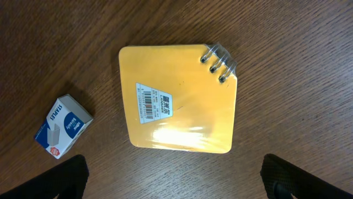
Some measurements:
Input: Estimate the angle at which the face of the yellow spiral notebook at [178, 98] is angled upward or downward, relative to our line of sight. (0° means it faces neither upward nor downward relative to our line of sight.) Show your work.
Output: Normal (right, down, forward): [-0.17, 0.33, -0.93]
Result: downward by 20°
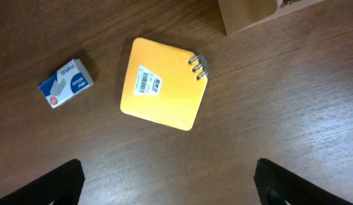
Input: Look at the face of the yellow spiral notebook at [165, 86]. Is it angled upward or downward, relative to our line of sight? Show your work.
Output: Normal (right, down, forward): [-0.06, 0.26, -0.96]
Result: downward
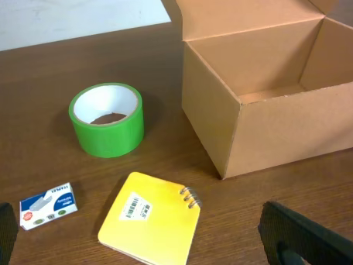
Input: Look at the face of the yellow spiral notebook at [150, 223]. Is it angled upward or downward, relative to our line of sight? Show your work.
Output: Normal (right, down, forward): [0.00, -0.69, -0.72]
Result: upward
